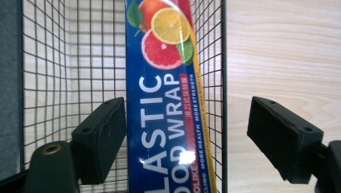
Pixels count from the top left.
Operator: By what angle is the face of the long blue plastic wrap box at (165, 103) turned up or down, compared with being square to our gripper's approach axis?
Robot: up by 33 degrees
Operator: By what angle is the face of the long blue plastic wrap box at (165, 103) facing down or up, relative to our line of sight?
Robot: up by 13 degrees
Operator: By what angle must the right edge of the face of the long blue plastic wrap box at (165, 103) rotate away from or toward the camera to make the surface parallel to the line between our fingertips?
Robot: turn it toward the camera by 6 degrees
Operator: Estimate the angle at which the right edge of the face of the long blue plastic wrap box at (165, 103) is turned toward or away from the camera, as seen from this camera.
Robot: away from the camera by 5 degrees
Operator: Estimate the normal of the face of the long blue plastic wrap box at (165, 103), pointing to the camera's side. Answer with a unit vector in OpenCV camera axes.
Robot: (0.11, -0.26, -0.96)
